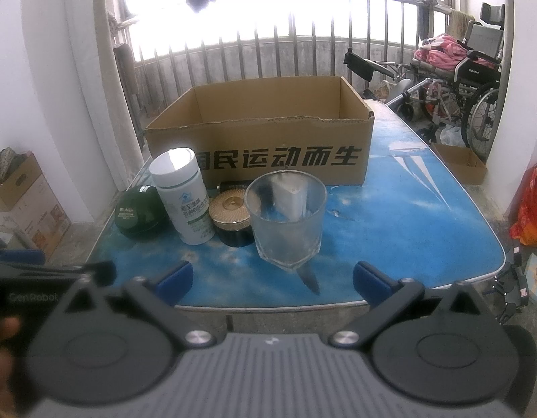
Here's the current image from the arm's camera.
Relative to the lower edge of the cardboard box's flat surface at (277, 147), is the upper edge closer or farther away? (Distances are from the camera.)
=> closer
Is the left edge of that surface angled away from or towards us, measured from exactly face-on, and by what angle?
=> away from us by 3 degrees
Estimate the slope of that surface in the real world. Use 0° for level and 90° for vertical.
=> 86 degrees
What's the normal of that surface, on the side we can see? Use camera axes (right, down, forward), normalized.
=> [-0.07, 0.73, -0.68]
